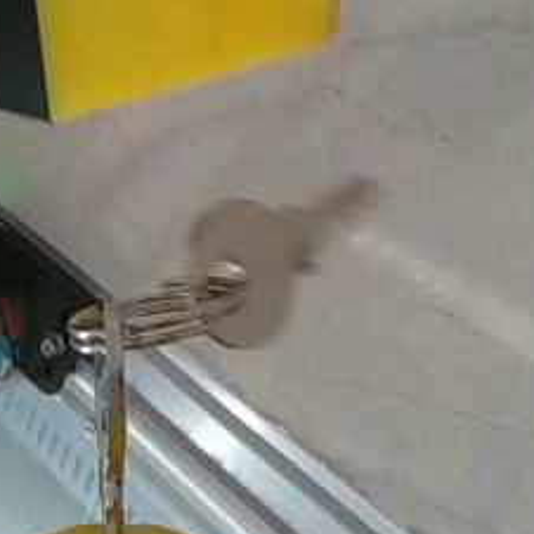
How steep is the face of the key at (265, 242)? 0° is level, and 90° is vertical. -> 1 degree
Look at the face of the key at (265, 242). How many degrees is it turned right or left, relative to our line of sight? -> Left by 36 degrees
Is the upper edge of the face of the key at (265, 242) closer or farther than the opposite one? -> Closer
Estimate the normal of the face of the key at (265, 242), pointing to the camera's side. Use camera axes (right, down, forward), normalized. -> [-0.59, 0.15, -0.80]
